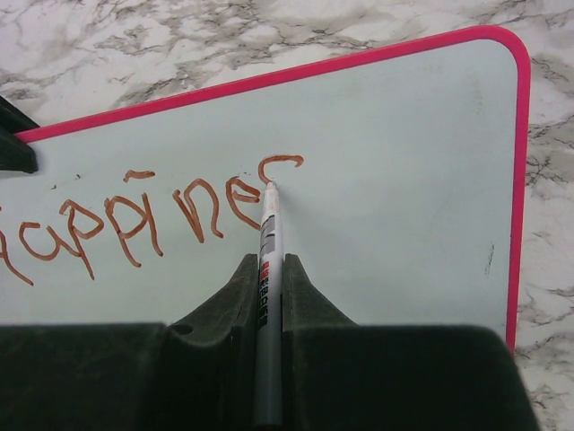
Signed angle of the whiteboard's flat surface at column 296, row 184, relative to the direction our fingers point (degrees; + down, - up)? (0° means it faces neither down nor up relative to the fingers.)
-26
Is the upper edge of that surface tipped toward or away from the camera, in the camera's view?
toward
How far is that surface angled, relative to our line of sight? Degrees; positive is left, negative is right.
0
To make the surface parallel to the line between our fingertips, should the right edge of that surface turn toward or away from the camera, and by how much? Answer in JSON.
{"turn": "away", "degrees": 1}
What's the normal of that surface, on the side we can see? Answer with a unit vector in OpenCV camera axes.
x=-0.03, y=0.40, z=-0.92
